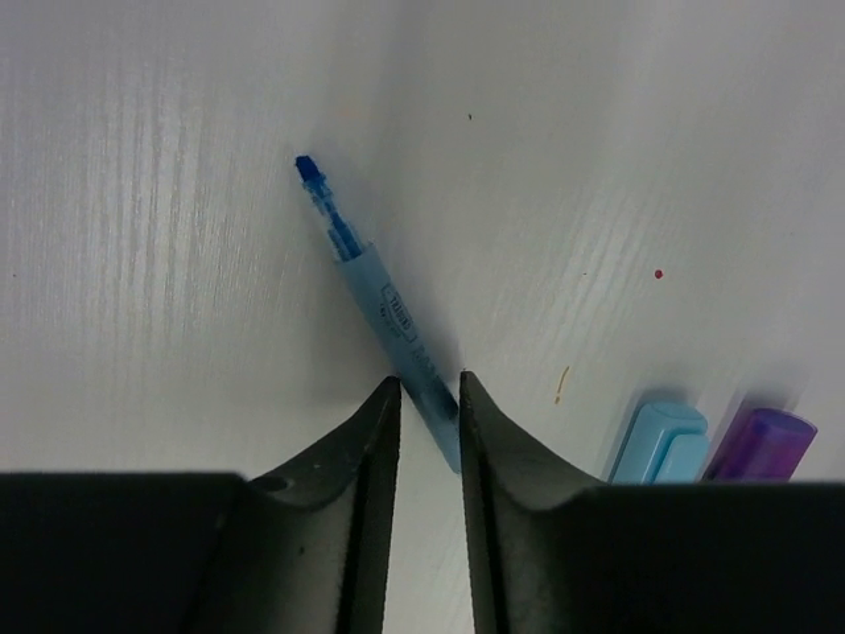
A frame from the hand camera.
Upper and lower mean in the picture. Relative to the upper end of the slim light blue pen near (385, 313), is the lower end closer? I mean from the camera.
no
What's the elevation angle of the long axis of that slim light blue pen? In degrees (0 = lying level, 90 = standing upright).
4°
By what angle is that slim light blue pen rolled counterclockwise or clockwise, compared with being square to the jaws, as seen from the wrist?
27° counterclockwise
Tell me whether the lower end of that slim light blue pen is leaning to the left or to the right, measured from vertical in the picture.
to the right
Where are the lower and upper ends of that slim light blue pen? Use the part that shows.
(468, 467) and (300, 156)
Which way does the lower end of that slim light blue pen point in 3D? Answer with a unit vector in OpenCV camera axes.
x=0.42, y=0.83, z=0.37
